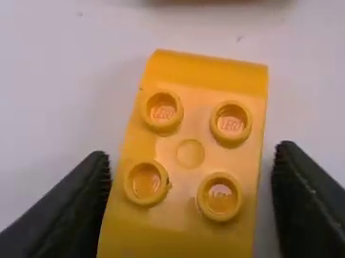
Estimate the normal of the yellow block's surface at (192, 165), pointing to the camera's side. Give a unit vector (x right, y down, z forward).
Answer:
x=-0.09, y=-0.20, z=-0.98
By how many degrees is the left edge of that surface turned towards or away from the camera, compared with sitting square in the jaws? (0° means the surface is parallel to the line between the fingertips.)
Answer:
Away by 3°.
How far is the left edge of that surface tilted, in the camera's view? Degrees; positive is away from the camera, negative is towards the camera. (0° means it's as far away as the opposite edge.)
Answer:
3
